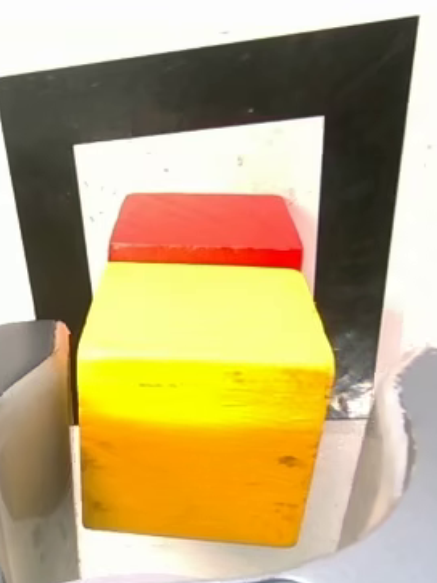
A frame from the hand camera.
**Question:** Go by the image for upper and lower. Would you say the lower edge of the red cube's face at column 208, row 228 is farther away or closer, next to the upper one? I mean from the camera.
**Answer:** closer

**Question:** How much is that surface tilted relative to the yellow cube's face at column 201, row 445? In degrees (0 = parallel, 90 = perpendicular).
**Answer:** 84 degrees

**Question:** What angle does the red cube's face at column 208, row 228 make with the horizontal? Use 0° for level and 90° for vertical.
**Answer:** 89 degrees

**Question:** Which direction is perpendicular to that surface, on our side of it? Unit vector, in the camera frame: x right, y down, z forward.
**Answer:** [0.06, -0.92, -0.38]

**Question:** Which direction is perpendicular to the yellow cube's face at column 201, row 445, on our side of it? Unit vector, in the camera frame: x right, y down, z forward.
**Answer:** [0.07, 0.28, -0.96]

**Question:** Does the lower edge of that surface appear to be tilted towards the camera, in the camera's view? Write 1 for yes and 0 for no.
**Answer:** 0

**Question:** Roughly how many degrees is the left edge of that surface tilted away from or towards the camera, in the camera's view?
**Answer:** towards by 2 degrees

